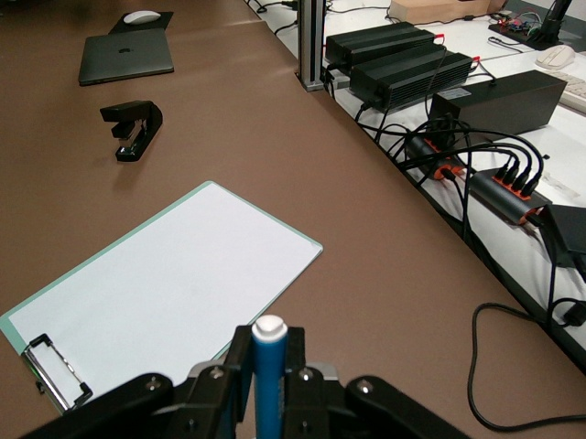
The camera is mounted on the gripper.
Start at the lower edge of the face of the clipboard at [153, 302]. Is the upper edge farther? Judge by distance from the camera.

Yep.

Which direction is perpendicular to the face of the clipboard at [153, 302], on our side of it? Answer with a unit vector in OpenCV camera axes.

(-0.01, -0.71, -0.70)

